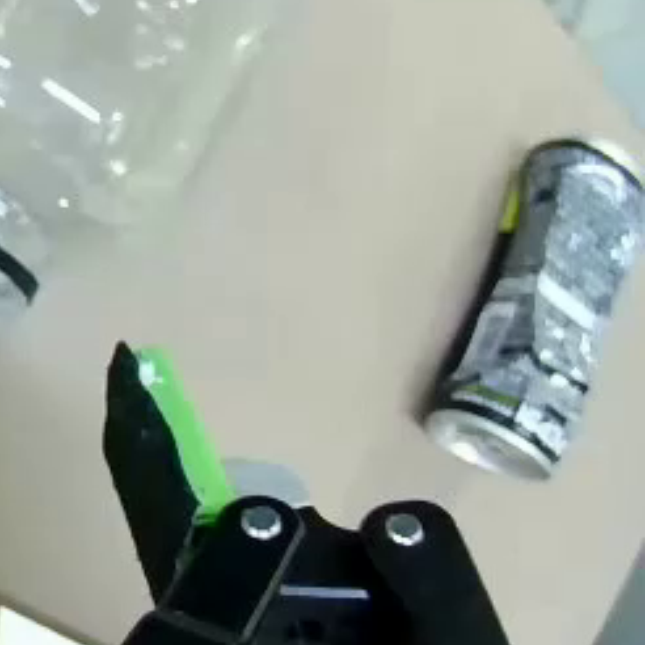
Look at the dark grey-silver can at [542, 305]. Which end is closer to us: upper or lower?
lower

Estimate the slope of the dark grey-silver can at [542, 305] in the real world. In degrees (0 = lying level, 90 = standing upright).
1 degree

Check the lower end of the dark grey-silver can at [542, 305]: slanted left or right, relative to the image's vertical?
left

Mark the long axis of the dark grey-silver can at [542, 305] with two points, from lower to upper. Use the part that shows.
[474, 466] and [595, 139]

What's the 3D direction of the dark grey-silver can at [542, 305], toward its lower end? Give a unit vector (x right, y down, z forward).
(-0.44, 0.86, -0.27)

